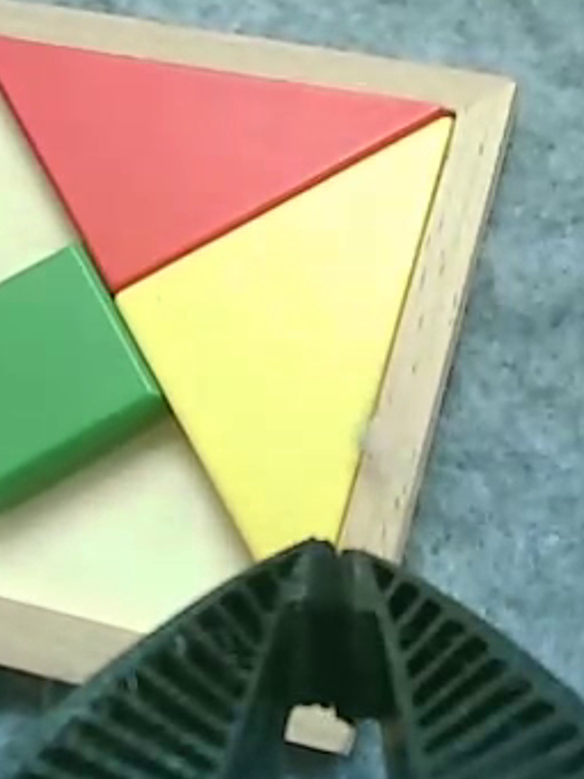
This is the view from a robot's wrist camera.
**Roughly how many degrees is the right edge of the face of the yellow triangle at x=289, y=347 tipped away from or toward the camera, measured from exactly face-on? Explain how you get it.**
Normal (right, down, forward): (-0.17, -0.36, -0.92)
Result: Toward by 10 degrees

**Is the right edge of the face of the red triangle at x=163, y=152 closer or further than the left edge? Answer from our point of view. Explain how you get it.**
Normal (right, down, forward): (-0.18, -0.38, -0.91)
Result: Closer

